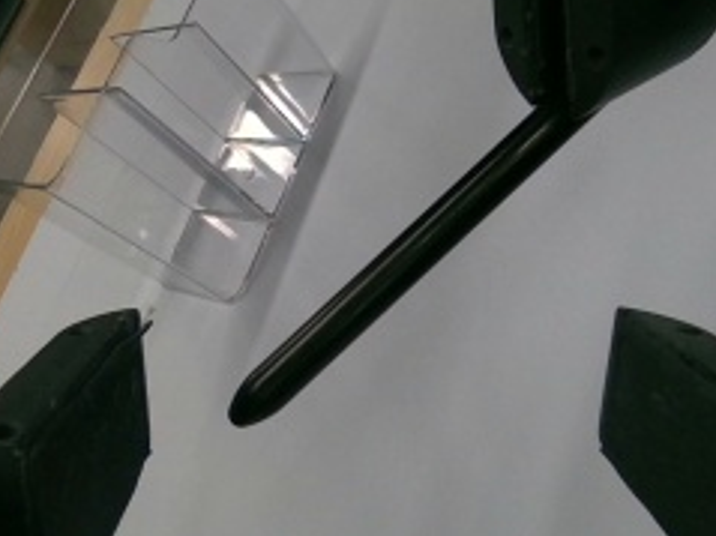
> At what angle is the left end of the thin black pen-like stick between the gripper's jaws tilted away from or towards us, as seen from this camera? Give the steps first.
Ends: left column 232, row 421; right column 571, row 109
Axis, right to left (right, down, forward): x=-0.73, y=0.67, z=-0.12
Result: 10 deg towards us
